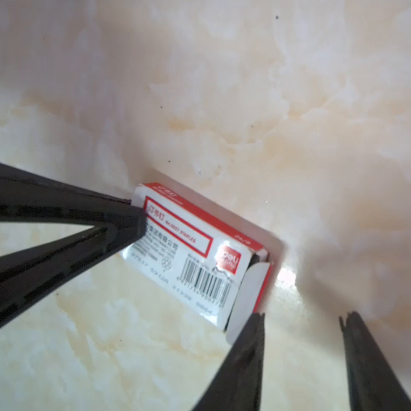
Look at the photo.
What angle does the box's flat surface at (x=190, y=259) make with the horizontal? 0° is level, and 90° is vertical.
3 deg

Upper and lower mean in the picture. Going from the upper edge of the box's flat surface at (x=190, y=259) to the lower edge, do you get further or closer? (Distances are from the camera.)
Further

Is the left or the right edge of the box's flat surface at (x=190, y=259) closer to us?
The right edge

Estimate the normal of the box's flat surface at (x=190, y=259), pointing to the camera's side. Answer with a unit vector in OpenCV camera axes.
[-0.63, 0.10, -0.77]

